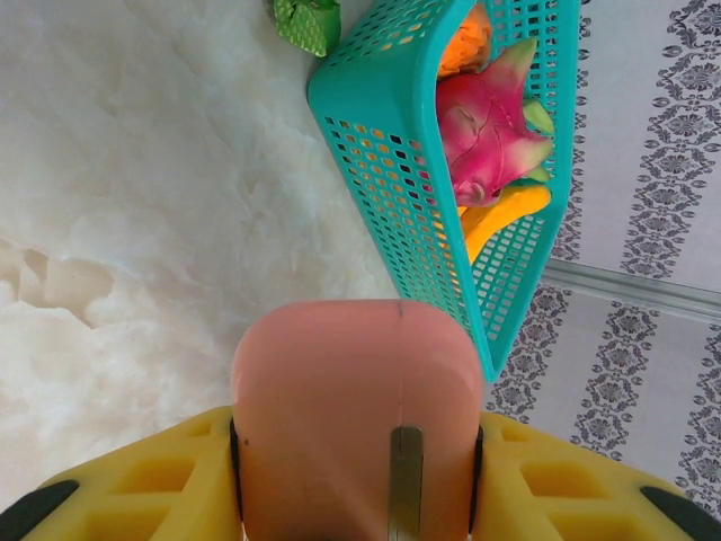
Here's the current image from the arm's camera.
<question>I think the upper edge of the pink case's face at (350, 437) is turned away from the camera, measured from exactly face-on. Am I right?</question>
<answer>no</answer>
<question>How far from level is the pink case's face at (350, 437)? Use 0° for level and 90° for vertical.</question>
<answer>54 degrees</answer>
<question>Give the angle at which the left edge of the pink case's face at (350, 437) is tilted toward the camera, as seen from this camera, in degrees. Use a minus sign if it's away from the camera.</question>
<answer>1</answer>
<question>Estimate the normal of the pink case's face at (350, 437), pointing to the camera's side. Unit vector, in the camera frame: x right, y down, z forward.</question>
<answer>[0.03, 0.18, -0.98]</answer>
